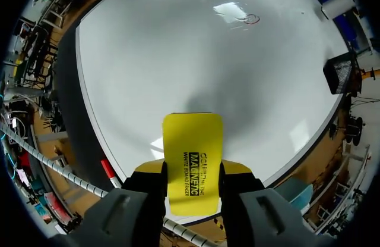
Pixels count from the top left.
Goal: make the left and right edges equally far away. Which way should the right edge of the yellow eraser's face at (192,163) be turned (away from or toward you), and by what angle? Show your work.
Normal (right, down, forward): (-0.04, 0.07, -1.00)
Result: turn it 1° away from me
